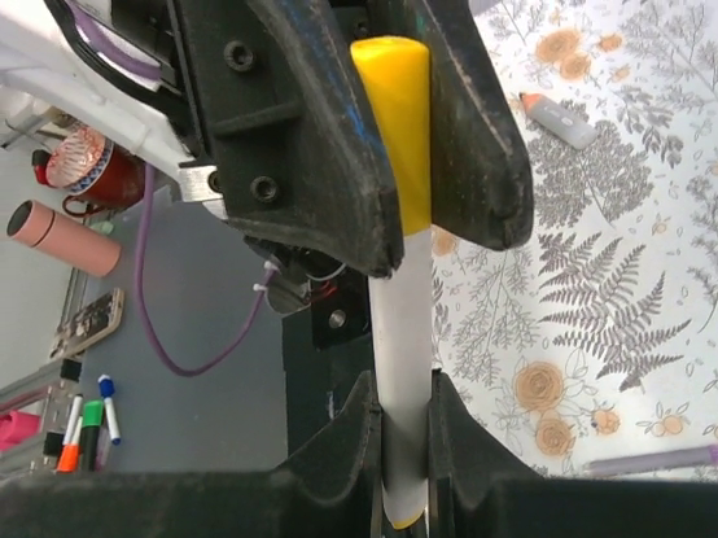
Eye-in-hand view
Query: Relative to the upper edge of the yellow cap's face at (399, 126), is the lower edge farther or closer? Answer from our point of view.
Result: Farther.
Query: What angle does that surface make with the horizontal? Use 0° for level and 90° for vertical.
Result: 70 degrees.
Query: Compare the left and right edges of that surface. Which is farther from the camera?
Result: Right.
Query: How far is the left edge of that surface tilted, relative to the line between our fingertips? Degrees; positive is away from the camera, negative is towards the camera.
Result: -11
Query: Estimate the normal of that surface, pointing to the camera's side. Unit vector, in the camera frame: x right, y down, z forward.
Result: [0.09, 0.50, -0.86]
